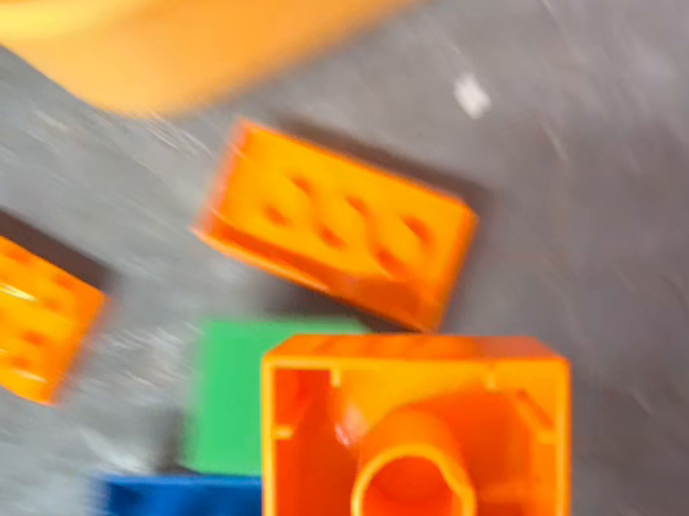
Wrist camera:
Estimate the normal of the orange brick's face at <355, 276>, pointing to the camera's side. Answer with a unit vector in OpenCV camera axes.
x=-0.21, y=-0.23, z=-0.95
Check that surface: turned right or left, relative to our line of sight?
Left
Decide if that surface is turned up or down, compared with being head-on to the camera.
Up
